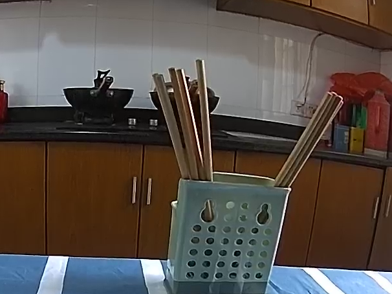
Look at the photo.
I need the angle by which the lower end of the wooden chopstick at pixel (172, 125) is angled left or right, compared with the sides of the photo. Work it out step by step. Ends: lower (187, 179); upper (156, 72)
Result: 16° right
